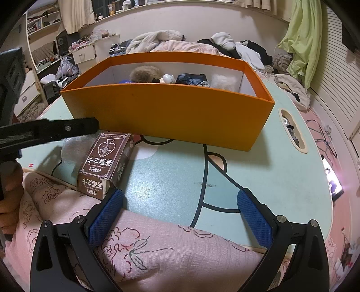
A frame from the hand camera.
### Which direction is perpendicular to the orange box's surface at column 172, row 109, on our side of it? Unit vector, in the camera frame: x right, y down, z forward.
x=-0.19, y=0.78, z=-0.60

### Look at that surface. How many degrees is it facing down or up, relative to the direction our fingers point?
39° down

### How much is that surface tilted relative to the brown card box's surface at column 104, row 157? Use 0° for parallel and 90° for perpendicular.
87°

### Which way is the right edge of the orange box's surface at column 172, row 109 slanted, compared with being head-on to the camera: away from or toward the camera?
Toward

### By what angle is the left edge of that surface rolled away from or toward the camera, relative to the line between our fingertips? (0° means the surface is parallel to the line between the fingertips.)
11° away

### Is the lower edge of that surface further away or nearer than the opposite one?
Further away

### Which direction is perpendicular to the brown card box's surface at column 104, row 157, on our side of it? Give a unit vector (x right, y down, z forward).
x=0.00, y=-0.65, z=-0.76

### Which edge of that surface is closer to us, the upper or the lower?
Lower

